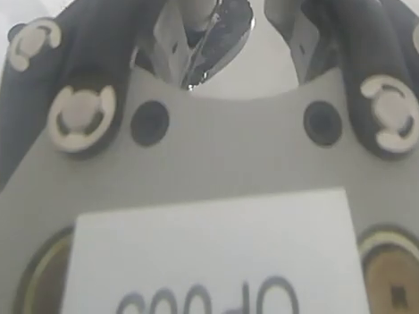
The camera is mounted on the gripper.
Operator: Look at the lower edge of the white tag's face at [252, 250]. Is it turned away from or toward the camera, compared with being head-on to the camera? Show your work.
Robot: Normal (right, down, forward): (-0.05, -0.31, -0.95)
Result: Toward the camera
